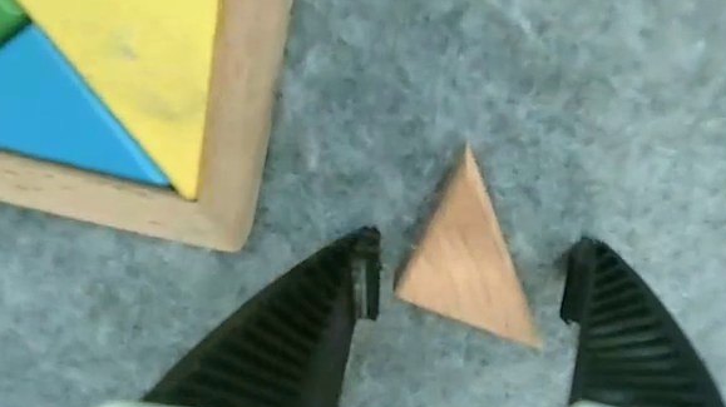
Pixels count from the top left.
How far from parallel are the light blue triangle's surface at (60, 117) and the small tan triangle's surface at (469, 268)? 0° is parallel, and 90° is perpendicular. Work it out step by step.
Normal (right, down, forward): x=-0.08, y=0.48, z=-0.87
Other normal: x=-0.10, y=0.49, z=-0.87
Result: 1°
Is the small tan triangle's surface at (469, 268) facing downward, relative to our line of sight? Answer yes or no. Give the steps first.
Normal (right, down, forward): x=-0.10, y=0.49, z=-0.87
Result: yes
